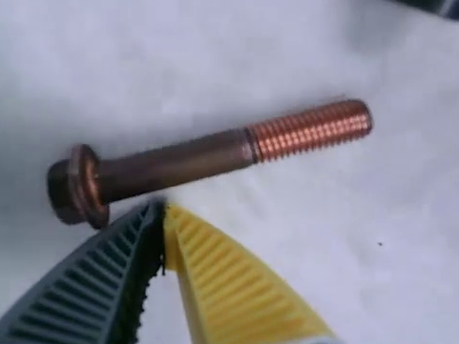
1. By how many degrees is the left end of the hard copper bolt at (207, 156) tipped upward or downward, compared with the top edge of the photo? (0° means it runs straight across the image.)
15° down.
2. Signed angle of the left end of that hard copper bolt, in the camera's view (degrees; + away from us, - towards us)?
5
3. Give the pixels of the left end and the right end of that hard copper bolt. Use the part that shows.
(48, 197) and (371, 114)
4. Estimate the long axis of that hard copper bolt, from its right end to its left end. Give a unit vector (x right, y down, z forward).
x=-0.97, y=0.25, z=0.03
